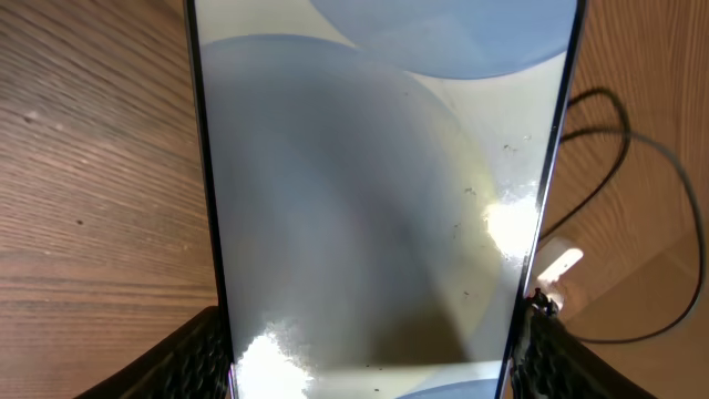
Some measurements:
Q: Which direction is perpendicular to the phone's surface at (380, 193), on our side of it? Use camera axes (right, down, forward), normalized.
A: [0.02, 0.35, -0.94]
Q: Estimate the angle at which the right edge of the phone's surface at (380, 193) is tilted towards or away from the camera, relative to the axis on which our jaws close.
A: 1 degree away from the camera.
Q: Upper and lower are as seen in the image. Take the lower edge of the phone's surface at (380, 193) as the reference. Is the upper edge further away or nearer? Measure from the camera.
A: Nearer.
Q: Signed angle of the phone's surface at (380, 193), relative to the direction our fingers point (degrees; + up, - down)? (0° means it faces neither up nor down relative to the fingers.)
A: 5
